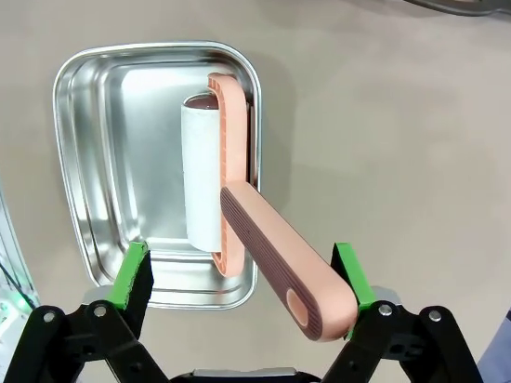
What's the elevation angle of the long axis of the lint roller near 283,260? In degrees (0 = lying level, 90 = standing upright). 70 degrees
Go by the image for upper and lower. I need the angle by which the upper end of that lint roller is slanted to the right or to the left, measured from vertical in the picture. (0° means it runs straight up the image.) to the left by 37 degrees
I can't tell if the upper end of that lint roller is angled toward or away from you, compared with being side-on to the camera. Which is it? away from me
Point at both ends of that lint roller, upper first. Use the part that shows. 226,182 and 341,337
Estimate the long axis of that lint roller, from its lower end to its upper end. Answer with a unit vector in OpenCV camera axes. [-0.35, -0.41, 0.84]
